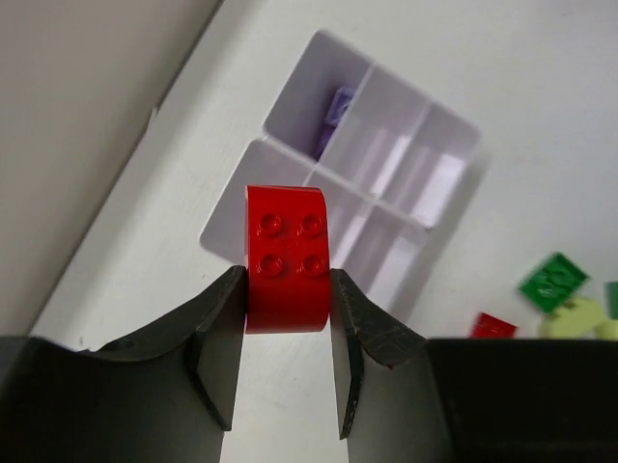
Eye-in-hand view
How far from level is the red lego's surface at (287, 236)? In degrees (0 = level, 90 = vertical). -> 24 deg
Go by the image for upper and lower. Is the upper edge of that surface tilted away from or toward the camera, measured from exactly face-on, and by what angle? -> 17 deg away
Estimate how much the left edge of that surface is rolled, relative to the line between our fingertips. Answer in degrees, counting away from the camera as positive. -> -9
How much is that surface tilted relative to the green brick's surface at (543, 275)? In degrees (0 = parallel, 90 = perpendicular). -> 25 deg
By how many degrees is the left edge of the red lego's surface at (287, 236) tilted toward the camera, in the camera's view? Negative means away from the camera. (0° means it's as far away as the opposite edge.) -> 7
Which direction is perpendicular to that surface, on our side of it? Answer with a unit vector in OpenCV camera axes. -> (0.16, -0.30, -0.94)
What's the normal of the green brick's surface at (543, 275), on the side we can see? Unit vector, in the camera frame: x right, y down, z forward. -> (-0.26, -0.21, -0.94)
